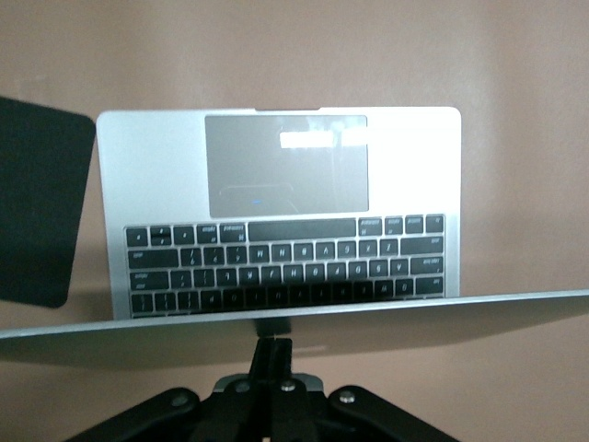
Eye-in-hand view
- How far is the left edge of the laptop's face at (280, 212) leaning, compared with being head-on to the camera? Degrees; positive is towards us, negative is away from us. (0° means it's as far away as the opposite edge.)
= 3
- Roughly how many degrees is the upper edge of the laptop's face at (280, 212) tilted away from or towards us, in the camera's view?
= 3° towards us
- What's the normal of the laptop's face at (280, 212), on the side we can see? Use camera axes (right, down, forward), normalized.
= (0.10, 0.07, -0.99)
